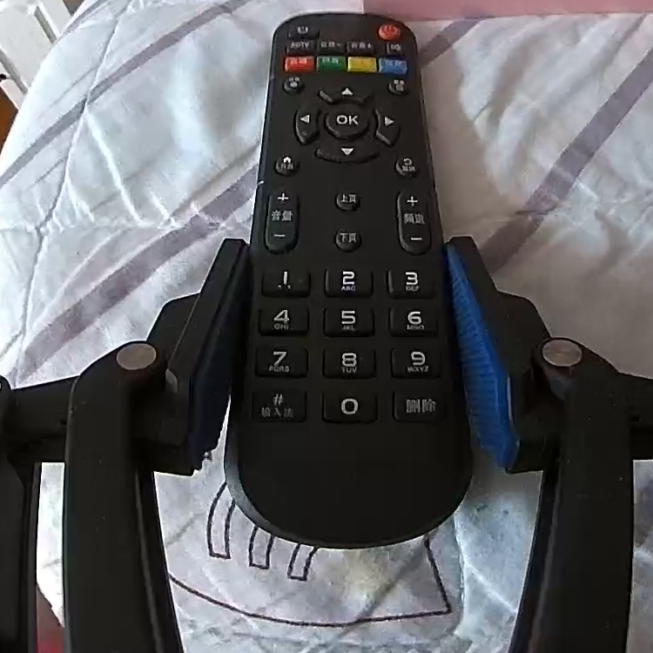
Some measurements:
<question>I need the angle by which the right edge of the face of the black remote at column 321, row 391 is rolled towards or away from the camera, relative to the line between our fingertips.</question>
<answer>away by 2°</answer>
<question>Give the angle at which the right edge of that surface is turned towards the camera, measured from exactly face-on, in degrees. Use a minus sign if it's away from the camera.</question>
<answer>-1</answer>
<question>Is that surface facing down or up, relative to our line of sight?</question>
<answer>up</answer>
